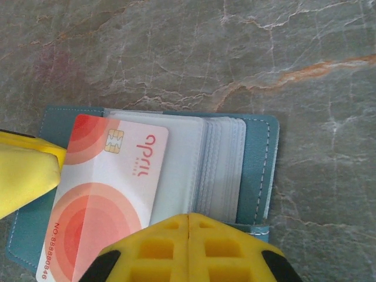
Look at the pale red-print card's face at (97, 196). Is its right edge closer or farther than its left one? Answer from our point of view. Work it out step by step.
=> Normal (right, down, forward): [-0.36, -0.19, -0.91]
Result: Closer
